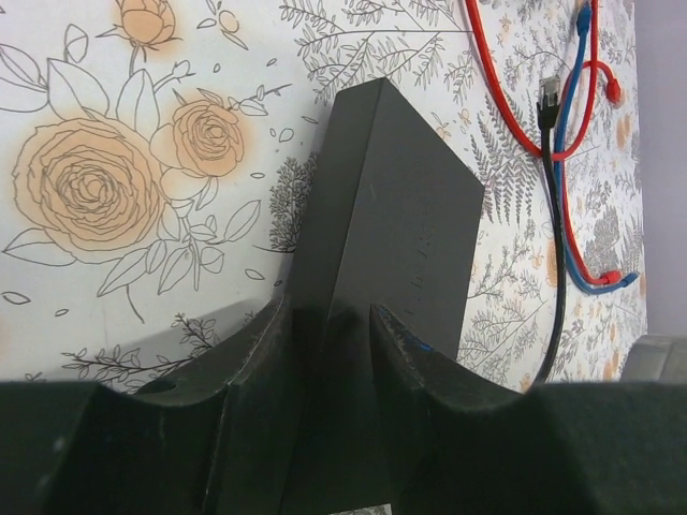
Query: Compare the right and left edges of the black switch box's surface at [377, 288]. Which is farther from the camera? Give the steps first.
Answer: Normal (right, down, forward): x=0.75, y=0.02, z=-0.66
Result: the right edge
